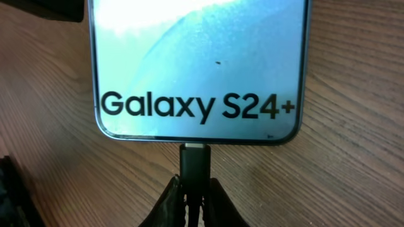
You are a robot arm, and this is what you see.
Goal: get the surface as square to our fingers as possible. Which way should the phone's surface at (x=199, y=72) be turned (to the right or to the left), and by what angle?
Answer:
Turn it 5 degrees right
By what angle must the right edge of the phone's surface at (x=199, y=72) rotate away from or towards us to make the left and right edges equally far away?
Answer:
Turn it 5 degrees away from us
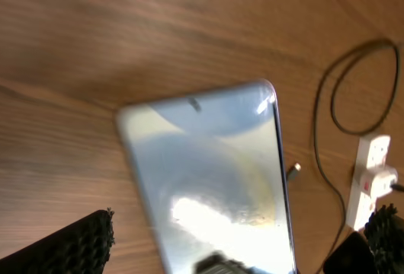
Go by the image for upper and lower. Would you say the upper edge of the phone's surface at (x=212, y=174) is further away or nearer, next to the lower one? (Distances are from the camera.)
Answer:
Nearer
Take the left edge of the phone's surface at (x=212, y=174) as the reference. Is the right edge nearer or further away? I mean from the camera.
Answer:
Further away
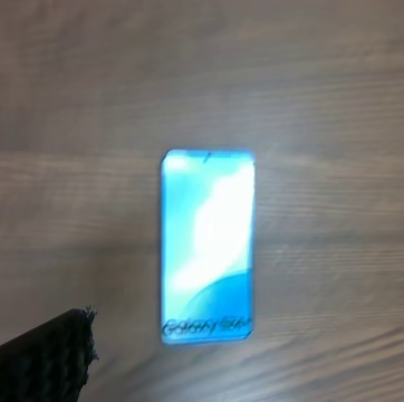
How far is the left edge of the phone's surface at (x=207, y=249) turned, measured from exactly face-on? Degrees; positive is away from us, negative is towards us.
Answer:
-4
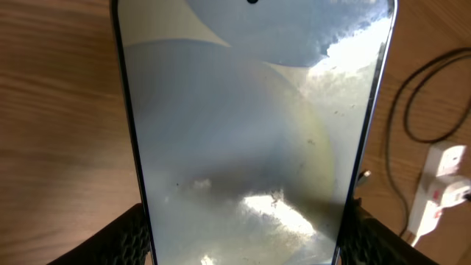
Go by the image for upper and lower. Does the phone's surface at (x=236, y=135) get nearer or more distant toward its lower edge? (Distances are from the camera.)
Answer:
More distant
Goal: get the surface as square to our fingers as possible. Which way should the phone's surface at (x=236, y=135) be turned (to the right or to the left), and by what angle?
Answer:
Turn it 1 degree left
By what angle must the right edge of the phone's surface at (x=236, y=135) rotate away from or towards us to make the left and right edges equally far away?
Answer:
Turn it 1 degree towards us
